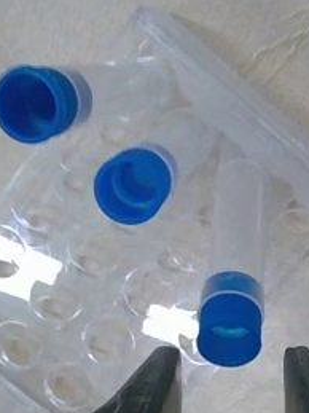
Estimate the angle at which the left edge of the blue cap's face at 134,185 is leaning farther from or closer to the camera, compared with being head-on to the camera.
closer to the camera by 2 degrees
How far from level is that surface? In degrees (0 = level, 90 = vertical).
23 degrees
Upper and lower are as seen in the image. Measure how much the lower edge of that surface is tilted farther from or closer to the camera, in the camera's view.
closer to the camera by 8 degrees
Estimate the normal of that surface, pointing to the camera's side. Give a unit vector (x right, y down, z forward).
x=0.06, y=-0.11, z=-0.99
